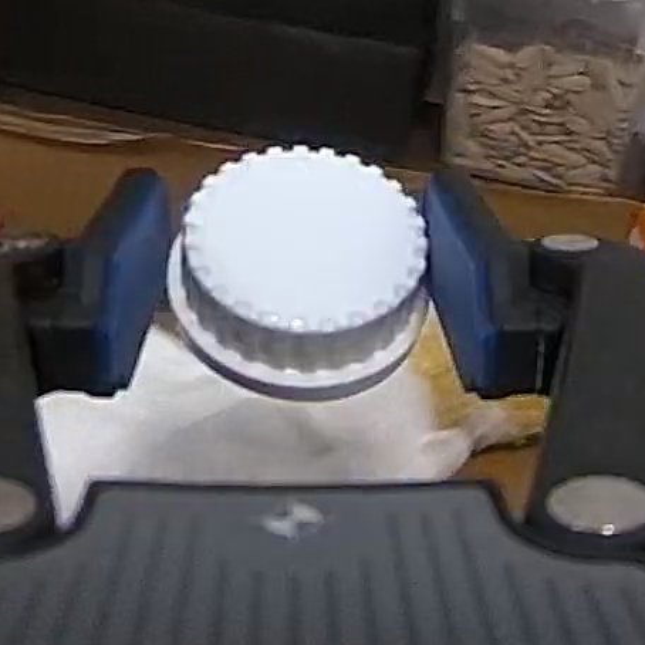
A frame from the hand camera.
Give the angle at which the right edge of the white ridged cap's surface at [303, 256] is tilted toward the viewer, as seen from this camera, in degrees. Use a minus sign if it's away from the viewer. -6
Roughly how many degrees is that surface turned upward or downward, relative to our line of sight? 40° up
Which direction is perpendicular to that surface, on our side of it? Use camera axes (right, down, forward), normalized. x=0.10, y=-0.58, z=-0.81
